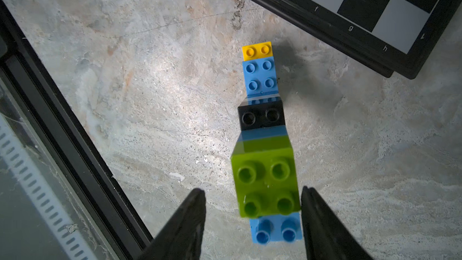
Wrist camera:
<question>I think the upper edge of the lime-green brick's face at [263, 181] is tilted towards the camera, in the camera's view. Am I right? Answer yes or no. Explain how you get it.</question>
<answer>Normal (right, down, forward): (-0.16, 0.22, -0.96)
Result: yes</answer>
